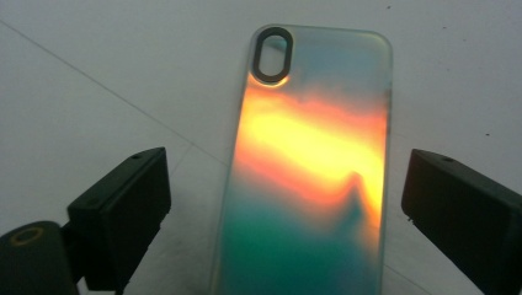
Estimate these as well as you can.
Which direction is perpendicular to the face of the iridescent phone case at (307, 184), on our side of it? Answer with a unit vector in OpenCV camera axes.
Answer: [-0.07, -0.20, -0.98]
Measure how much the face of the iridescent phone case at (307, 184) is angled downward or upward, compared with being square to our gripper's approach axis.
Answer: 30 degrees up
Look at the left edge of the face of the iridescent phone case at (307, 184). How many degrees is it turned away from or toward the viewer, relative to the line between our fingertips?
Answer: 5 degrees away
